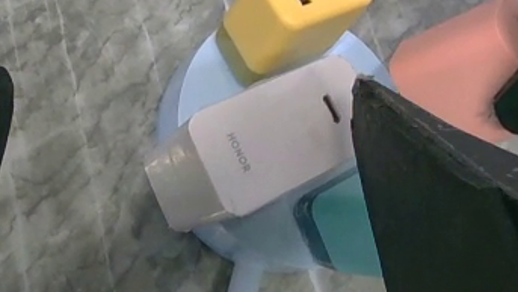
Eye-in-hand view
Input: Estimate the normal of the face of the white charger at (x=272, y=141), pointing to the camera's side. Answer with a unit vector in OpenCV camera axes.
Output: x=0.39, y=-0.20, z=-0.90
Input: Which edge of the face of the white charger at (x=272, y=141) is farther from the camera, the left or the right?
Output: Right.
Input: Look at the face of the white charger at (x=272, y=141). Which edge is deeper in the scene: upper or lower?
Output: Upper.
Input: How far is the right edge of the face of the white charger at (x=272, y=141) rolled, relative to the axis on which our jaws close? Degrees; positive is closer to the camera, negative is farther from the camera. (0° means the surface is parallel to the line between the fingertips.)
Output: -18
